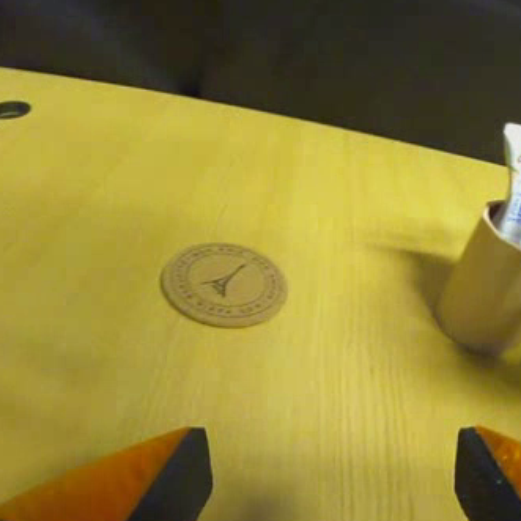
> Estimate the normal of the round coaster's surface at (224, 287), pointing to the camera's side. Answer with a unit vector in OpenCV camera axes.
x=0.15, y=-0.72, z=-0.68
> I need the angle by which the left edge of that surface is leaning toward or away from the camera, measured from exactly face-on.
toward by 8°
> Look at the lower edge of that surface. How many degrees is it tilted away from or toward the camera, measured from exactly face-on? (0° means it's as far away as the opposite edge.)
toward by 43°
